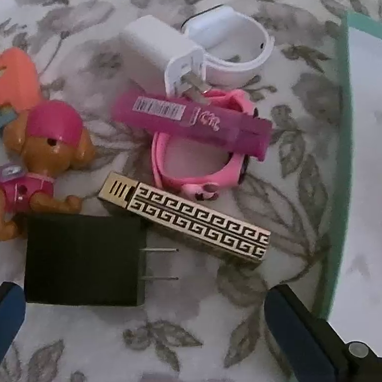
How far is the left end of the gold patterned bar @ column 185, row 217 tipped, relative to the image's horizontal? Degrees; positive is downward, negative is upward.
-23
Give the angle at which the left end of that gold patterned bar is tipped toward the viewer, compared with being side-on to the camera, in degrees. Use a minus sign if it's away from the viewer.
-6
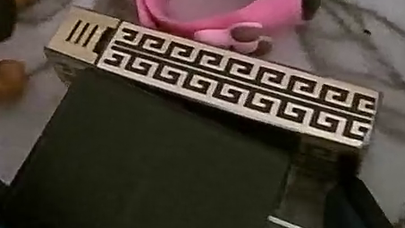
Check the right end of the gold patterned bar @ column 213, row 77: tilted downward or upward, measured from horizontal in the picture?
downward
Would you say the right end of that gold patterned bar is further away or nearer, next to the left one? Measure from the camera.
nearer
